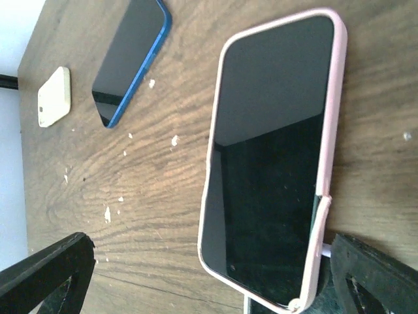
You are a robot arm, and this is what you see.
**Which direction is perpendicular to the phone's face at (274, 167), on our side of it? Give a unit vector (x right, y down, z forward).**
[-0.72, -0.05, -0.69]

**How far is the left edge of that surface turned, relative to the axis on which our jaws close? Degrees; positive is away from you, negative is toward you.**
45

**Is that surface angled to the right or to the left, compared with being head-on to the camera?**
Left.

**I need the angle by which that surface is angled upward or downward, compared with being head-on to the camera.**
Up by 2 degrees.

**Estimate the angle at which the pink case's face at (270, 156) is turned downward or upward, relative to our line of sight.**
Up by 4 degrees.

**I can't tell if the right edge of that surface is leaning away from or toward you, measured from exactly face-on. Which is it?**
Toward.

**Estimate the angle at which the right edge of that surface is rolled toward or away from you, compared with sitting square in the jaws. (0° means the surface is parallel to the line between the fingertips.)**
Toward by 45 degrees.

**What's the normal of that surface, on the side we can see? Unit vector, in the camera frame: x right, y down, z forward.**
[-0.72, -0.05, -0.69]

